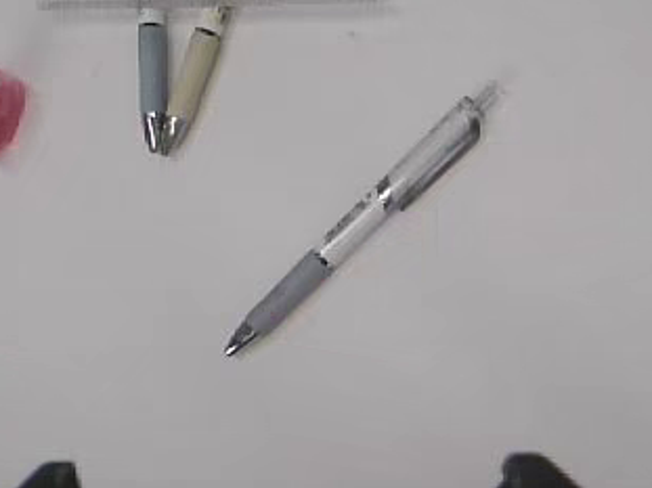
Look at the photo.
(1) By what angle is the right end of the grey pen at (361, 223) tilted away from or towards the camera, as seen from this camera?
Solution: 2 degrees towards
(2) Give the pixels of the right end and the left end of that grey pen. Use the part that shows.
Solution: (502, 89) and (226, 354)
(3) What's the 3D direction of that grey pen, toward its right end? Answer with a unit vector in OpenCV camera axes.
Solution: [0.72, -0.69, -0.08]
